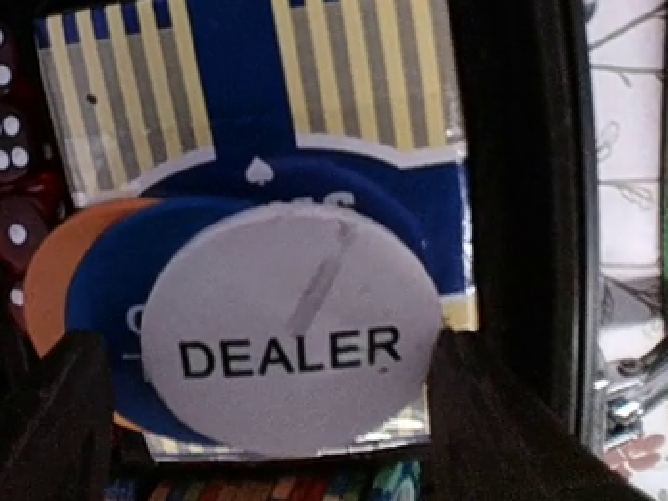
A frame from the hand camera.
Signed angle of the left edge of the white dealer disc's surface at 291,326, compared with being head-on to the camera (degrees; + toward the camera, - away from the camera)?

0

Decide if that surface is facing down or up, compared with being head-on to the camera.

Down.

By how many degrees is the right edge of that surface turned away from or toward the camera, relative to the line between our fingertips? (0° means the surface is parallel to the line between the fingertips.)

Toward the camera by 2°.

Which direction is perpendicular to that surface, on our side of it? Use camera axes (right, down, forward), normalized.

(0.06, 0.37, -0.93)

